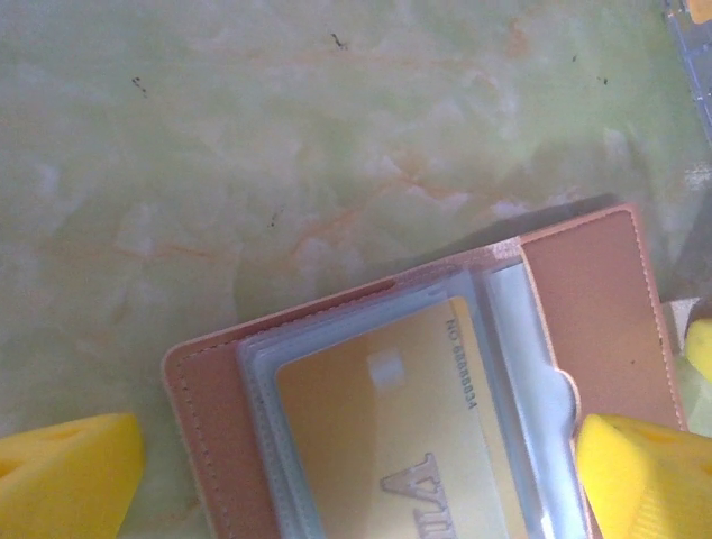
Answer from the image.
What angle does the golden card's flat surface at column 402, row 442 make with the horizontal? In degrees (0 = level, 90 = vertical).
2 deg
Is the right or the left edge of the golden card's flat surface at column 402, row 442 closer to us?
The left edge
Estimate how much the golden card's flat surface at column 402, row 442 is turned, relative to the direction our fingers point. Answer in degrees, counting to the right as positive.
26
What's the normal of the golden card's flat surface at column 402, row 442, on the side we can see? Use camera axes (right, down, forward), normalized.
x=0.37, y=-0.05, z=-0.93
